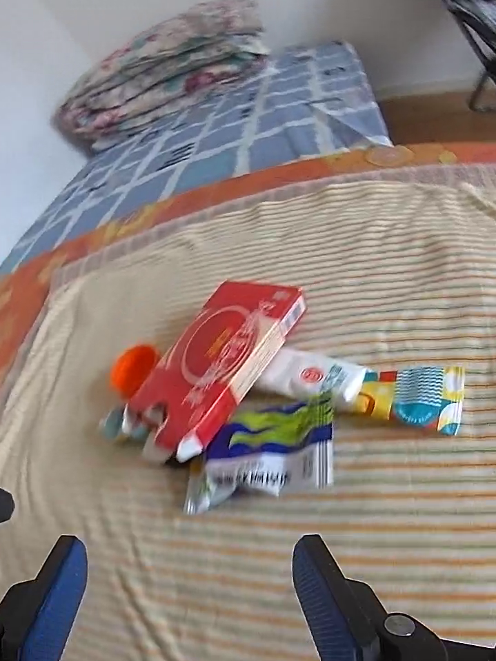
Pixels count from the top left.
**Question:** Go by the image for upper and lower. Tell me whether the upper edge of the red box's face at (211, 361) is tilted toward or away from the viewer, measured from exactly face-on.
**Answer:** away from the viewer

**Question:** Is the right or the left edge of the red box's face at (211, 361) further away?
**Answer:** the left edge

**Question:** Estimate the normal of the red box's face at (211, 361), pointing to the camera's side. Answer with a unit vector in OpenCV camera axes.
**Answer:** (-0.35, -0.73, -0.59)

